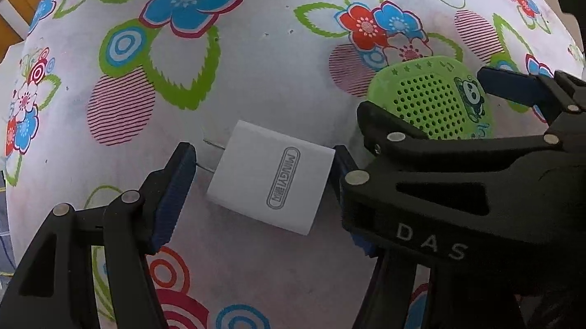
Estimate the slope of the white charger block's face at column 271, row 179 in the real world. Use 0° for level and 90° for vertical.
3°

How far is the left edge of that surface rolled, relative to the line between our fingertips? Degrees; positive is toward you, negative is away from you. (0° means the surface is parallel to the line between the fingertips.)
-7

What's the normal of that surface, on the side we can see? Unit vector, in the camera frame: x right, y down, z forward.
x=0.01, y=-0.15, z=-0.99

